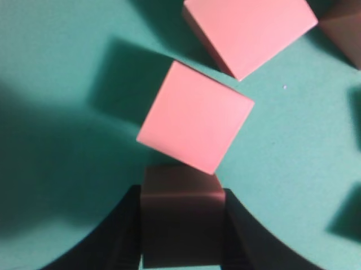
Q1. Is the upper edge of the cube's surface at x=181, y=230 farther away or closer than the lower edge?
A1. Closer

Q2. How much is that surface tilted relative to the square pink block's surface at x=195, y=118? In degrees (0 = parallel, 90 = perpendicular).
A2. 4 degrees

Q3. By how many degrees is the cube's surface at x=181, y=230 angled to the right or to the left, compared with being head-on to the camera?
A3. To the right by 3 degrees

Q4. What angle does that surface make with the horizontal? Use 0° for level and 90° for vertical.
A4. 3 degrees

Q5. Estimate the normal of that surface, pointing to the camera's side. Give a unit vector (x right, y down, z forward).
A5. (0.04, 0.24, -0.97)

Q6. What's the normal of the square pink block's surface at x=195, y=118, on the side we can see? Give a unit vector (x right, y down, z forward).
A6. (0.02, 0.30, -0.95)

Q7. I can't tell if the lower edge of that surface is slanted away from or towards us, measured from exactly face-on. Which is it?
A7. Away from us

